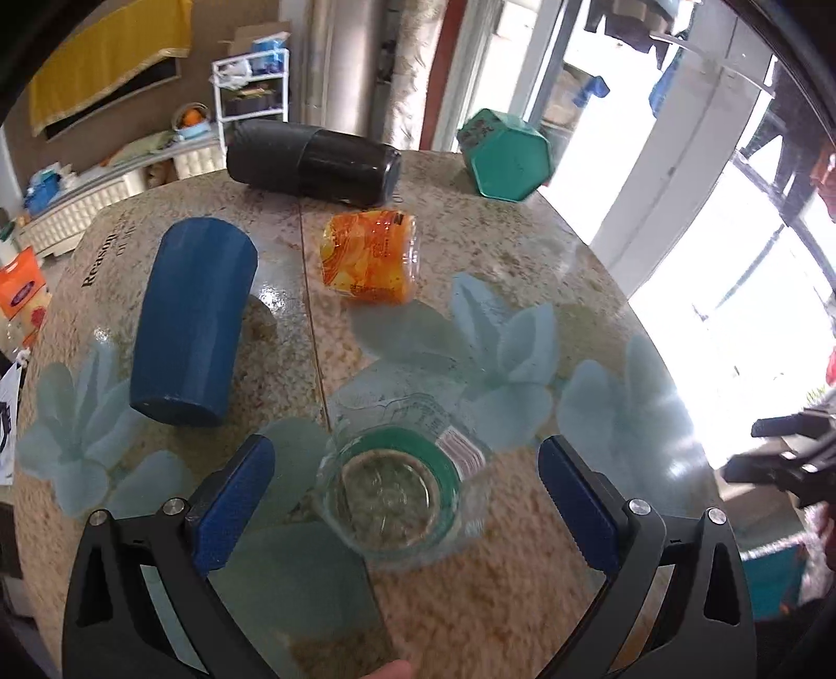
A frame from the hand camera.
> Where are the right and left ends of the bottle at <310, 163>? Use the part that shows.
<395, 187> and <224, 148>
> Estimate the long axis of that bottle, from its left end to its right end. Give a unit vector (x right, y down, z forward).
(0.94, 0.32, 0.13)
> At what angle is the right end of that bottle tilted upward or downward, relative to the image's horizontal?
13° down
